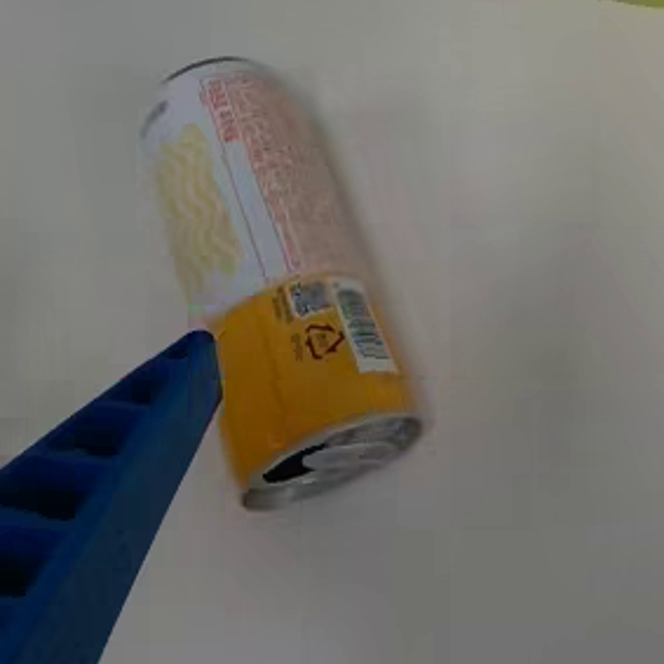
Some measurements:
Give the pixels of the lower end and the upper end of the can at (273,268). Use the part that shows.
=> (345,481) and (204,62)
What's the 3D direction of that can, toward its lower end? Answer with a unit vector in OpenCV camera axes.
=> [0.33, 0.86, -0.40]
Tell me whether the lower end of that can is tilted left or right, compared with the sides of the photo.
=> right
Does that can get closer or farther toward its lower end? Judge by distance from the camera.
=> closer
